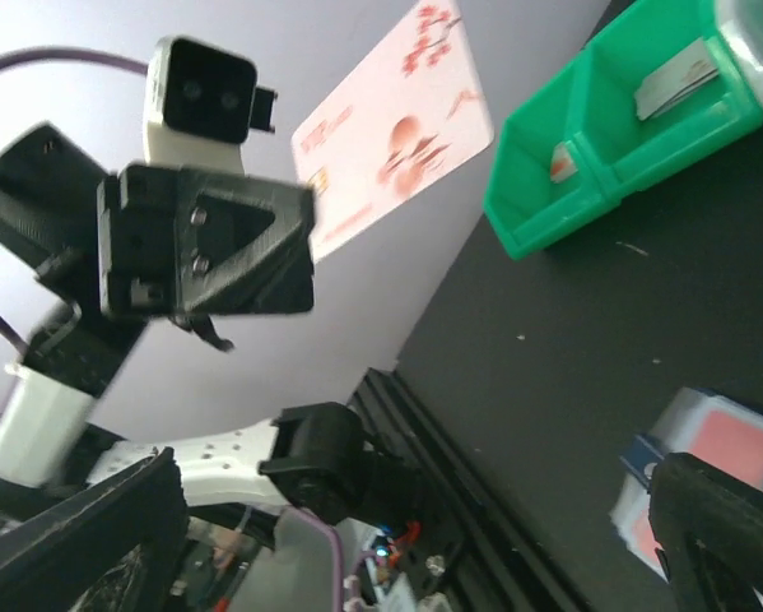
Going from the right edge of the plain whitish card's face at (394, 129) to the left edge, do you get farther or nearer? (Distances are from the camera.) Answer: Farther
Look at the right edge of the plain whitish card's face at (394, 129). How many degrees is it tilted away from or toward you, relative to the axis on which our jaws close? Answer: Toward by 45°
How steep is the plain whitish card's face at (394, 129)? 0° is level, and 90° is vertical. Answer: 34°
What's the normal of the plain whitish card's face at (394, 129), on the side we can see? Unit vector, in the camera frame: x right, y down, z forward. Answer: [-0.75, -0.01, -0.66]
